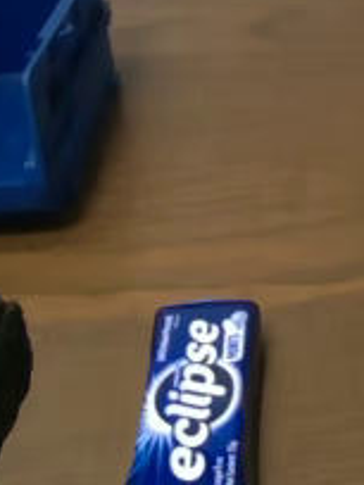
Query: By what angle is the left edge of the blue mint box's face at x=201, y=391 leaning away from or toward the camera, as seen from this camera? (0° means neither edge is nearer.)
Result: away from the camera by 7 degrees
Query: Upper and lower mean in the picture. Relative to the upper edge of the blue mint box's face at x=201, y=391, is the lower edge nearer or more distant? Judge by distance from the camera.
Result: nearer
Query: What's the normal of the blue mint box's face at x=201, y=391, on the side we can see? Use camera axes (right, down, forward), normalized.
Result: x=-0.11, y=-0.73, z=-0.68
